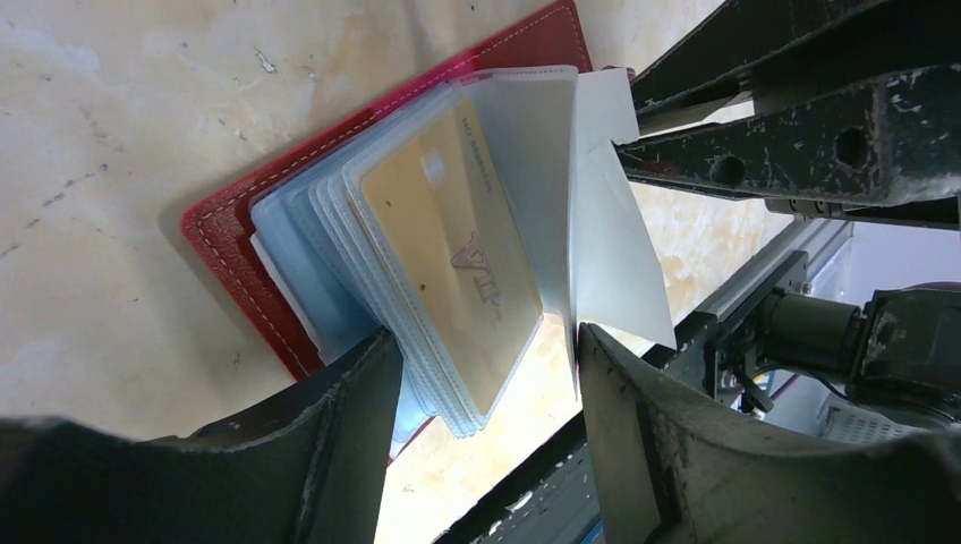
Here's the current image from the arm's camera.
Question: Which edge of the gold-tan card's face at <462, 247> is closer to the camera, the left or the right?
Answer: Left.

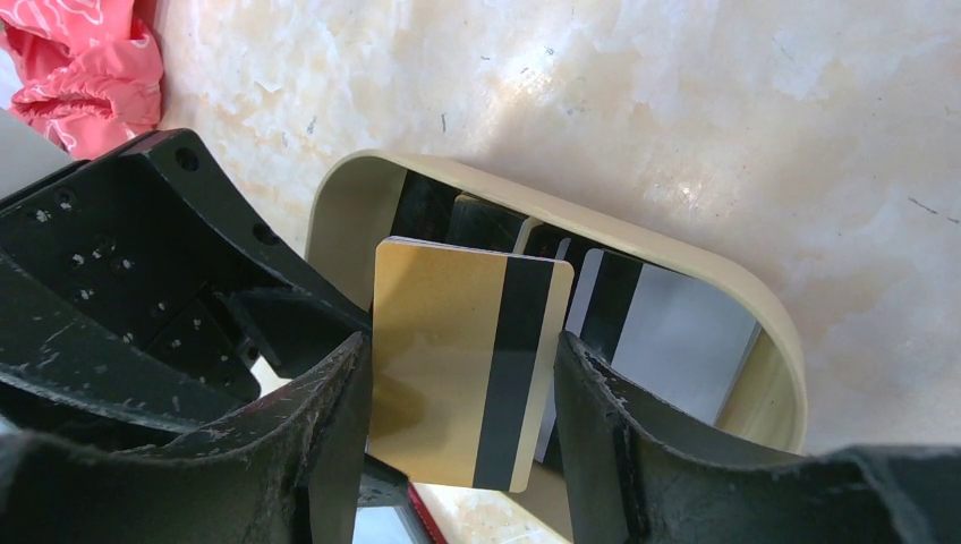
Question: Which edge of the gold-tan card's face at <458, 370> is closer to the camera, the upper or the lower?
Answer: Upper.

